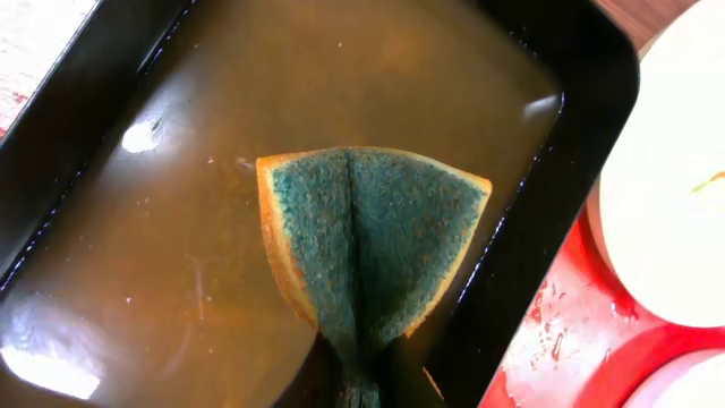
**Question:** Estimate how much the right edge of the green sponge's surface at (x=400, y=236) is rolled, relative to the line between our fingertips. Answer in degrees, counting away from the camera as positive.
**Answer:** -1

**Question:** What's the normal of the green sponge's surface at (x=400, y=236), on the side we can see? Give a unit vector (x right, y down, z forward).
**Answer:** (-0.02, -0.20, -0.98)

